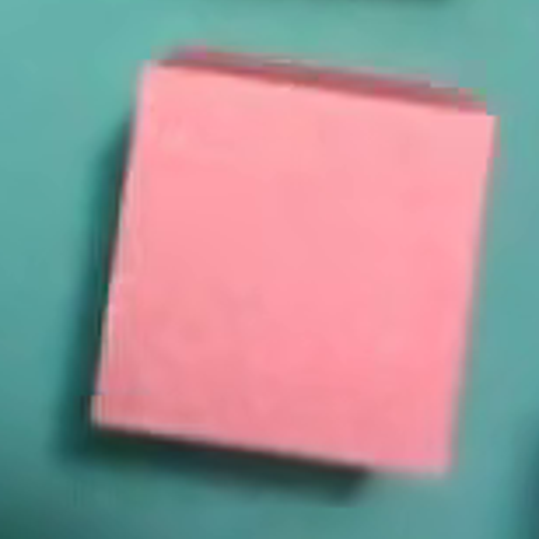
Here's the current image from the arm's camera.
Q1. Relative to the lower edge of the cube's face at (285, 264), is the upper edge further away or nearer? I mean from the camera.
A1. Nearer

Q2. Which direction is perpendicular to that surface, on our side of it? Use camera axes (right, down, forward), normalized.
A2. x=-0.01, y=0.18, z=-0.98

